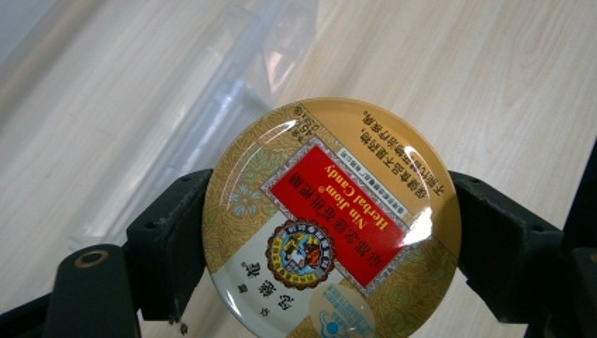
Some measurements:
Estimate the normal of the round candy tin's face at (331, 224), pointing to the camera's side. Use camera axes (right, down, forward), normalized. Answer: [0.00, -0.08, -1.00]
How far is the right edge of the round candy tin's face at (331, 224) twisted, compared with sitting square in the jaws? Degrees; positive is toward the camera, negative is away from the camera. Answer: 0
